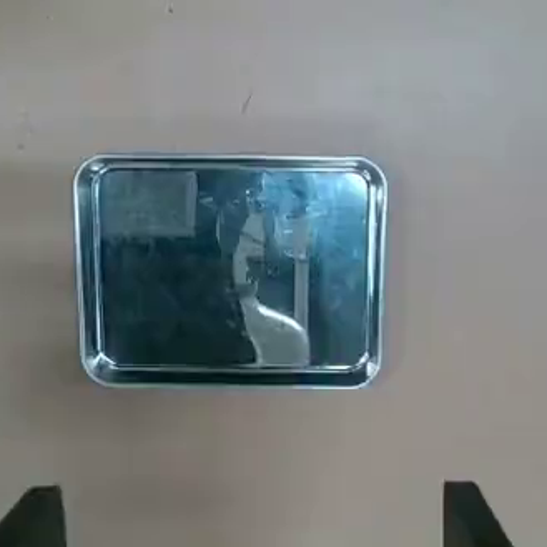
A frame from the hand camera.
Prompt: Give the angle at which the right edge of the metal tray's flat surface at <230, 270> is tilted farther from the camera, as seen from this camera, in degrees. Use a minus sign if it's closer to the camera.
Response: -5

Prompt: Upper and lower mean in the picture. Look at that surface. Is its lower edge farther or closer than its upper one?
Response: farther

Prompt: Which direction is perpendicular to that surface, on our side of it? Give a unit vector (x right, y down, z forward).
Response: [-0.03, 0.18, -0.98]

